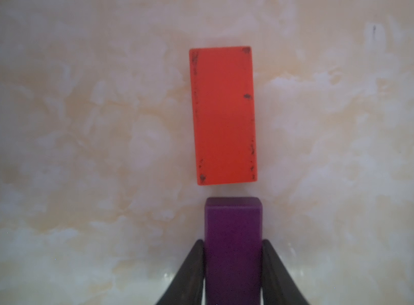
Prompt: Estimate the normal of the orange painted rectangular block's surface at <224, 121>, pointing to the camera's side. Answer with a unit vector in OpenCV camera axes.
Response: (-0.11, 0.06, -0.99)

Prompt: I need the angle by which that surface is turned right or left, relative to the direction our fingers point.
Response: 2 degrees right

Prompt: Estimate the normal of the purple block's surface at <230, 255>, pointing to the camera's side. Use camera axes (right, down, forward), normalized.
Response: (-0.12, -0.02, -0.99)

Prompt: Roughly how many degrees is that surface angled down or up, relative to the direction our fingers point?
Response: 29 degrees up

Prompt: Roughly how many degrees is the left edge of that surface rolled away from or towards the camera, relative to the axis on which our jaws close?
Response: 2 degrees towards

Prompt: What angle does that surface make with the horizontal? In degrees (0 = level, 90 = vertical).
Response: 5 degrees

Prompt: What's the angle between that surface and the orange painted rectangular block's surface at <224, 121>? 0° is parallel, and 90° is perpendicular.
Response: 5 degrees

